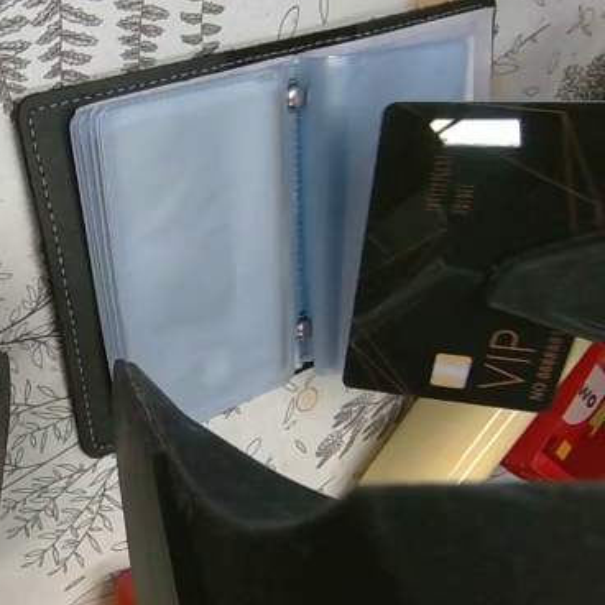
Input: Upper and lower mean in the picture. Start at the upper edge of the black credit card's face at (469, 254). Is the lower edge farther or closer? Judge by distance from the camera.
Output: farther
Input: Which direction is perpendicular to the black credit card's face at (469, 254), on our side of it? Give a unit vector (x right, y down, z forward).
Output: [-0.06, 0.48, -0.88]
